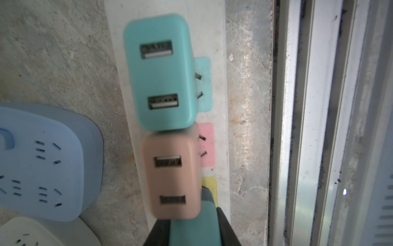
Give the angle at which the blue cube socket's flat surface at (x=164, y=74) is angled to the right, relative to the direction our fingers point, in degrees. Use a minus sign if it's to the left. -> -5
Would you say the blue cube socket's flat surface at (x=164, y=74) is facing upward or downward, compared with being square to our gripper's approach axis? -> upward
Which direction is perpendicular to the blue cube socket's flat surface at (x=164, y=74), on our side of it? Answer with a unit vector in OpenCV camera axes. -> (-0.02, 0.17, -0.98)
